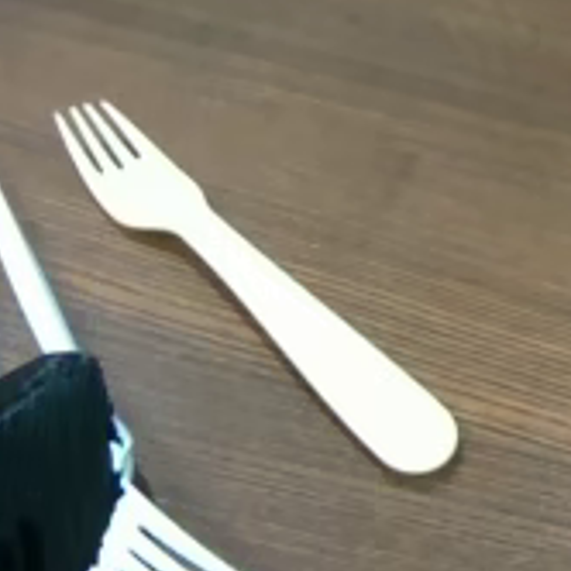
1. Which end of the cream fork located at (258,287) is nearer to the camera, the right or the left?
The right end
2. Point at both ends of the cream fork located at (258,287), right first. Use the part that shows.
(447,460) and (65,107)
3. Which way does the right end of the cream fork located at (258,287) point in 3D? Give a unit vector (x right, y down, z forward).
(0.62, 0.58, -0.52)
